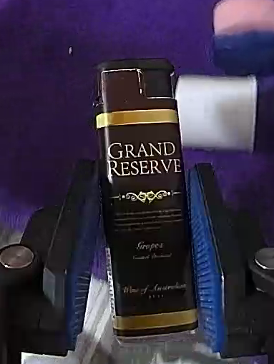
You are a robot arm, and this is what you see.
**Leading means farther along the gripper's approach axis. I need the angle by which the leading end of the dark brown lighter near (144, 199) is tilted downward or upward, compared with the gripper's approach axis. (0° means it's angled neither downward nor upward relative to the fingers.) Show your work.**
Ends: upper (132, 59); lower (157, 337)
Axis, lower to upper (right, down, forward): [-0.08, -0.99, 0.09]
Fingers: [0.01, -0.51, 0.86]
Result: 54° up

